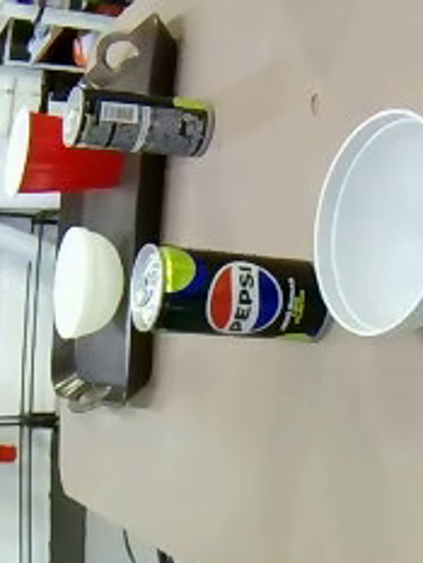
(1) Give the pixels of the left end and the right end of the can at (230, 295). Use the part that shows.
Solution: (130, 287) and (329, 305)
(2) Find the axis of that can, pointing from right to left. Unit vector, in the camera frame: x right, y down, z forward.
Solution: (-0.92, -0.09, -0.38)
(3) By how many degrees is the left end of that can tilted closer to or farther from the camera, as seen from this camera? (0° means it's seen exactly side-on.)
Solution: 24° closer
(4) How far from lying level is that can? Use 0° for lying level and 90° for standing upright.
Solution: 88°
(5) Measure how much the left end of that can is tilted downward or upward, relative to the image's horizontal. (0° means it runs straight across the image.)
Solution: 5° up
